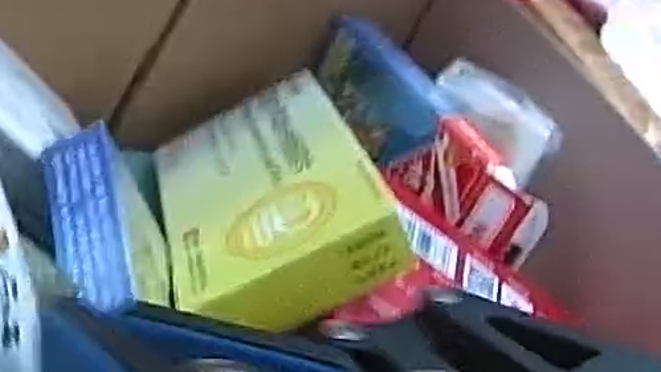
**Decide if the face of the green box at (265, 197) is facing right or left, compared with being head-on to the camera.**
Left.

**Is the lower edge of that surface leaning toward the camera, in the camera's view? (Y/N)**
Y

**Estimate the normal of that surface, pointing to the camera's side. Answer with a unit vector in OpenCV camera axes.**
[-0.39, -0.80, -0.46]

